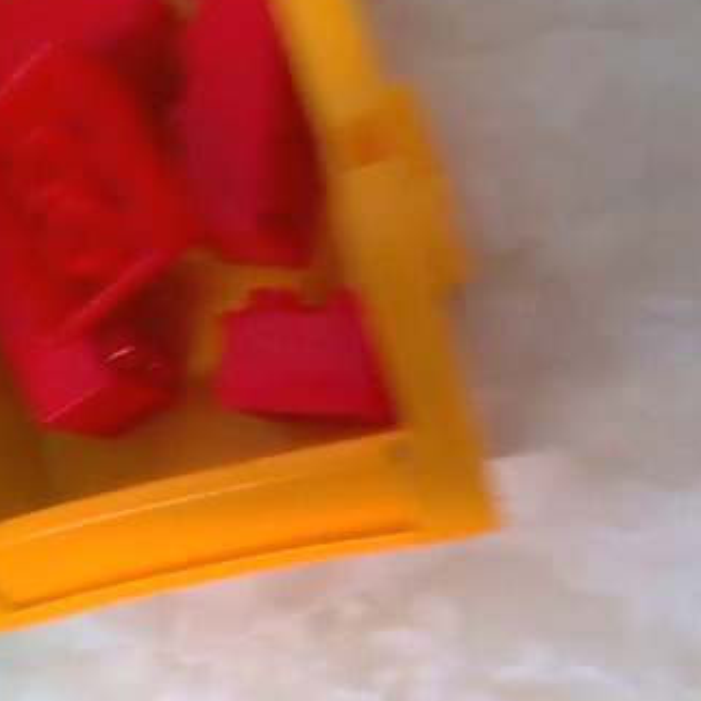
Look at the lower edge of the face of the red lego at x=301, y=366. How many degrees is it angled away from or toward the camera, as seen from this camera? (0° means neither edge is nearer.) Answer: Toward by 10 degrees
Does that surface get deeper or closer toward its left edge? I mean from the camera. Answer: Deeper
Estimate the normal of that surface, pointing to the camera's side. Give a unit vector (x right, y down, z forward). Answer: [-0.26, -0.18, -0.95]
